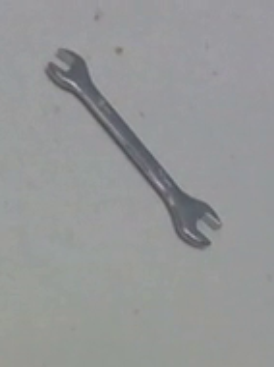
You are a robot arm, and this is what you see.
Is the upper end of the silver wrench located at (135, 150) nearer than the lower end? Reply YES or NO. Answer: NO
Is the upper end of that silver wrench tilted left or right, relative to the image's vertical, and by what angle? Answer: Left by 40 degrees
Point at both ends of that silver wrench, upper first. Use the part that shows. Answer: (55, 54) and (211, 242)
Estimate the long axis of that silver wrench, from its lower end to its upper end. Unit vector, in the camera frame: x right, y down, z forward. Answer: [-0.65, -0.75, 0.12]
